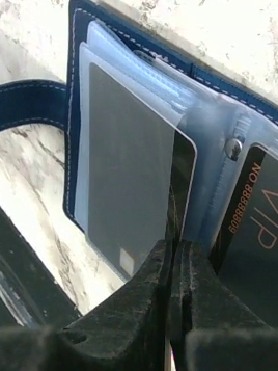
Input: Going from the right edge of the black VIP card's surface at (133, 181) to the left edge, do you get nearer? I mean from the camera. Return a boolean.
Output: False
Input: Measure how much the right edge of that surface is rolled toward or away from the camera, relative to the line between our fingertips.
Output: Toward the camera by 44°.
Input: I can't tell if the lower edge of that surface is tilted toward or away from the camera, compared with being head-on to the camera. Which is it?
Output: Away from the camera.
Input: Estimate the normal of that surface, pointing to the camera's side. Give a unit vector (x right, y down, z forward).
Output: [-0.77, 0.34, -0.54]
